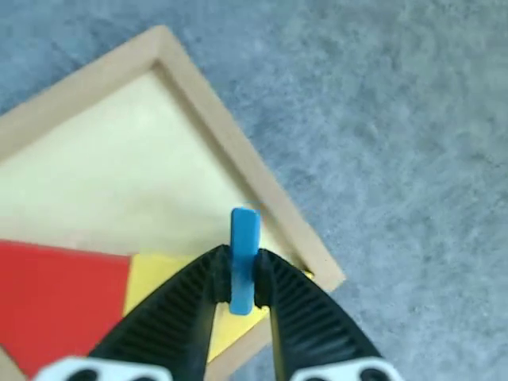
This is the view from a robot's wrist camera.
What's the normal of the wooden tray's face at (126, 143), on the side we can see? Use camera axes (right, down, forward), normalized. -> x=0.24, y=-0.05, z=-0.97
